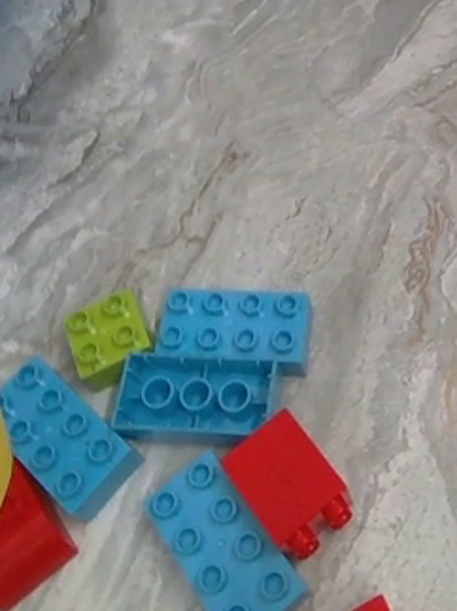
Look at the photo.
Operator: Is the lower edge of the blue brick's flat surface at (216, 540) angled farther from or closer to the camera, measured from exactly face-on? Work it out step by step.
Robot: Normal (right, down, forward): [-0.23, -0.40, -0.89]
Result: closer to the camera
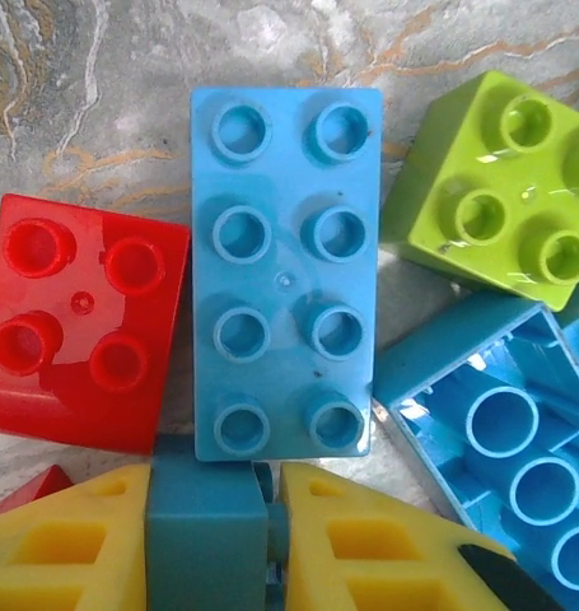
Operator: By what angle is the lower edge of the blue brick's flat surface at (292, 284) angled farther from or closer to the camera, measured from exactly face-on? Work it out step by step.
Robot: Normal (right, down, forward): [0.20, 0.12, -0.97]
Result: farther from the camera by 5 deg
